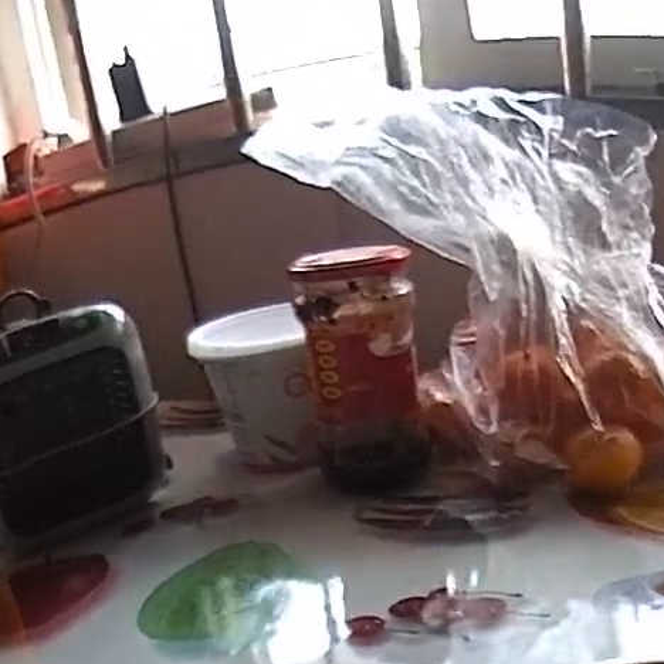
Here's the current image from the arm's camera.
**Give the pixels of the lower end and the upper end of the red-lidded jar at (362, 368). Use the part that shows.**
(381, 491) and (344, 247)

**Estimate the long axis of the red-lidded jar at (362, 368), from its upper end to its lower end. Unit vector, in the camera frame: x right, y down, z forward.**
x=0.16, y=0.97, z=0.21

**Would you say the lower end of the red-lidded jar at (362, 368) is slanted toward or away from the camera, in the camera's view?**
away from the camera

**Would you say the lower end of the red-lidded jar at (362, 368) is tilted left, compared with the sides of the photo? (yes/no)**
no

